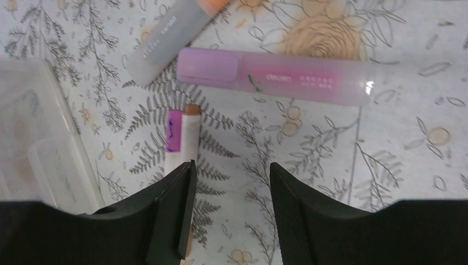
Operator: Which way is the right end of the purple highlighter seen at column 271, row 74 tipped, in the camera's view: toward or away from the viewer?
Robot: Toward the viewer
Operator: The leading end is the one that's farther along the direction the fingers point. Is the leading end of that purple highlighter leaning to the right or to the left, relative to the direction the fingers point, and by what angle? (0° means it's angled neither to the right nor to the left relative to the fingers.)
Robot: 72° to the left
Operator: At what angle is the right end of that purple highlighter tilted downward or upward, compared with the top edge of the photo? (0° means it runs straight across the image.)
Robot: 8° downward
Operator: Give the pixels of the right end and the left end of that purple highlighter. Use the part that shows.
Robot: column 372, row 88 and column 177, row 62
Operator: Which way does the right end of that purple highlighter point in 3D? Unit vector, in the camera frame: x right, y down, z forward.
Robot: [0.95, 0.19, -0.26]
